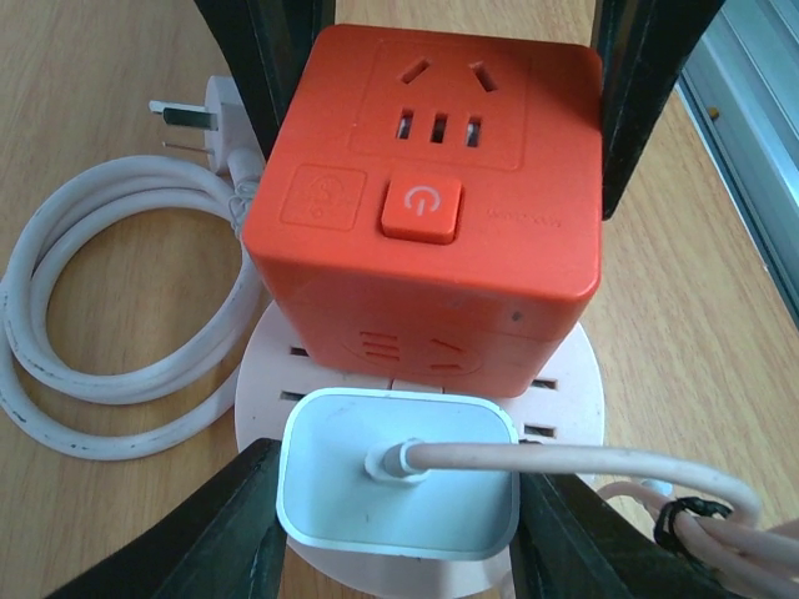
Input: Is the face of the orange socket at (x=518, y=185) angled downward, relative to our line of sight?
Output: No
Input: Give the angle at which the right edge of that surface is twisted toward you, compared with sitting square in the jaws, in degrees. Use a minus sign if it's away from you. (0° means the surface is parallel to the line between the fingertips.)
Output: 2
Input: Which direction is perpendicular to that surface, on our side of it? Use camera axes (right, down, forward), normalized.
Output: x=-0.04, y=-0.42, z=-0.91
